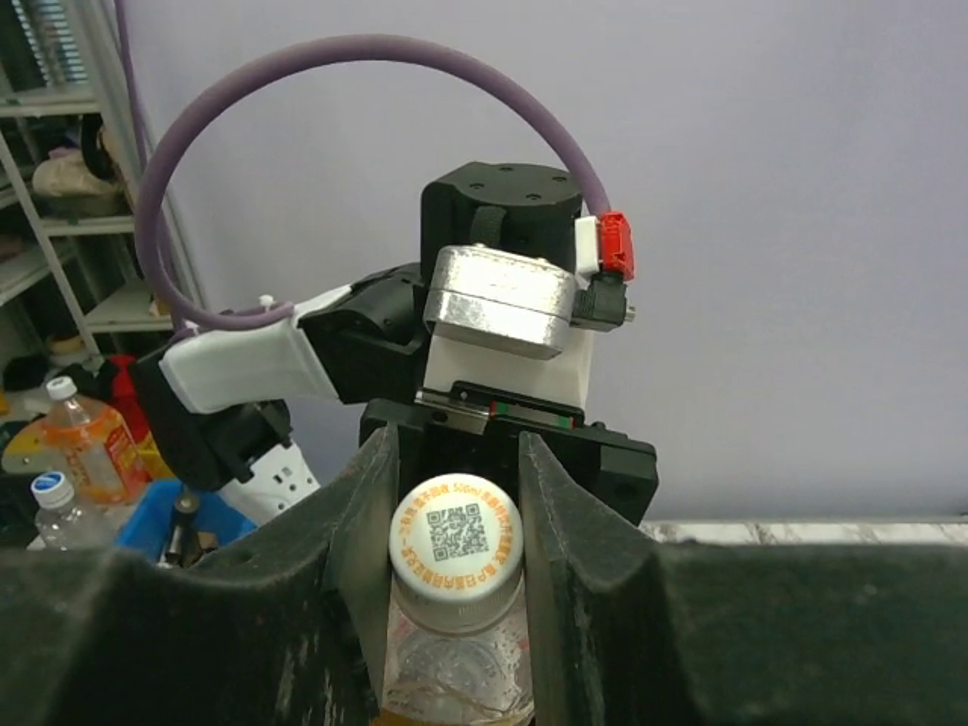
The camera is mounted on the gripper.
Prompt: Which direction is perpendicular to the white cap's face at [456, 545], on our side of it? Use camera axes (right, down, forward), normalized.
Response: x=-0.03, y=-0.67, z=-0.75

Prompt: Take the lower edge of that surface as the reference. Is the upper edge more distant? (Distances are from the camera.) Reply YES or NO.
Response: YES

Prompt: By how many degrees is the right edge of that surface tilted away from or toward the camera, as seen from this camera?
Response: Toward the camera by 4°.

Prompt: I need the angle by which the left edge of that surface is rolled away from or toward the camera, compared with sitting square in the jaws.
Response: 0°.

